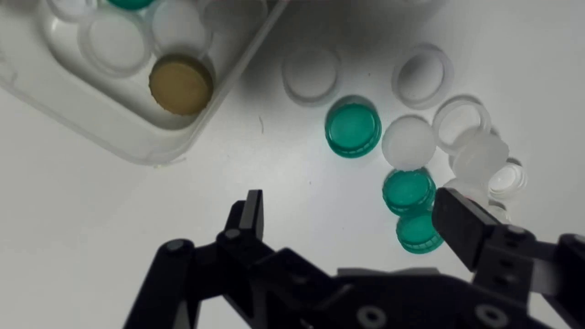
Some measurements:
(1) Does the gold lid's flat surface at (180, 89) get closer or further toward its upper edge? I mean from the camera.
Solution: Closer.
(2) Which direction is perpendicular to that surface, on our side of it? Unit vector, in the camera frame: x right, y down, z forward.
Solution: (0.11, 0.60, -0.79)
